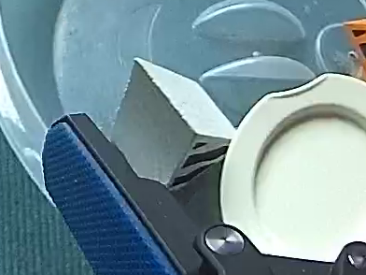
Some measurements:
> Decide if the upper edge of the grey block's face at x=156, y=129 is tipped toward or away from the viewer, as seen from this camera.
toward
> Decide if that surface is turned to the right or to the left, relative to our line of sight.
left
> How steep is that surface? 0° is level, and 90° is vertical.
88 degrees
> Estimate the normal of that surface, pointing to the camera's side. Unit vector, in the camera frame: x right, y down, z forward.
x=-0.74, y=0.39, z=-0.55
